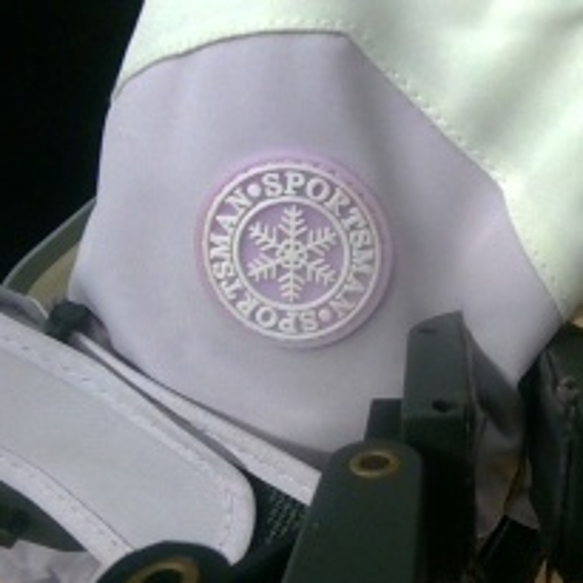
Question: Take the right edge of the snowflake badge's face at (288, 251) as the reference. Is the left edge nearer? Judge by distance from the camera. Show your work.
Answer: Normal (right, down, forward): (-0.26, 0.23, -0.94)
Result: Nope

